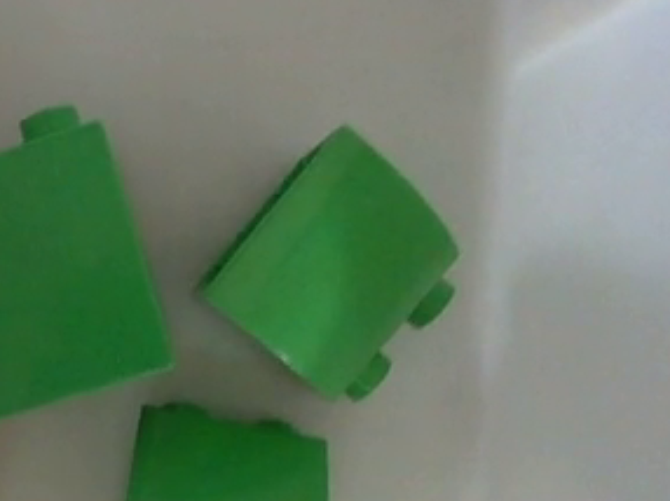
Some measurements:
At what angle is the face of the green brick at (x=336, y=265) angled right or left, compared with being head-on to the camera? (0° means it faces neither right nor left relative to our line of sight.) 23° right
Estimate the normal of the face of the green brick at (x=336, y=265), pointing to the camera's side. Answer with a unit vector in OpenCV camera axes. x=0.38, y=0.08, z=-0.92
